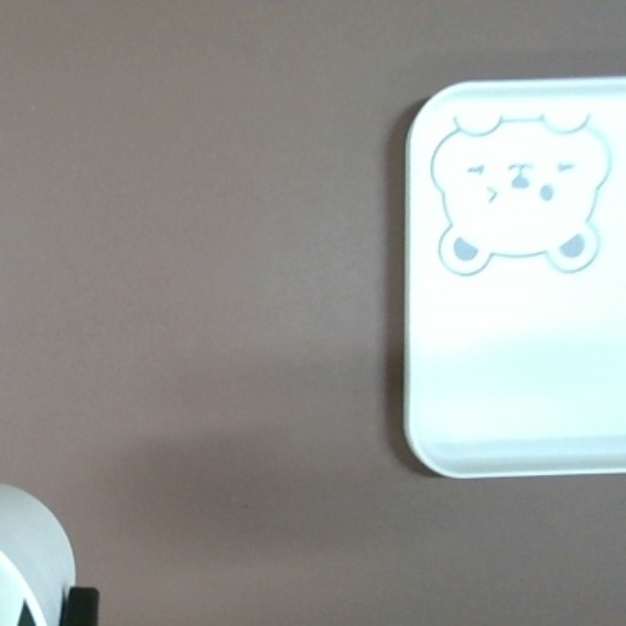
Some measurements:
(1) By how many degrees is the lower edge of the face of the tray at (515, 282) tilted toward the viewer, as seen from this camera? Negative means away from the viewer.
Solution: 6
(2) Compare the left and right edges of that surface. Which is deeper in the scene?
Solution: Right.
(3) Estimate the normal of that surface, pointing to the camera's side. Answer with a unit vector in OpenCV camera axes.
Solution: x=0.32, y=-0.06, z=-0.94
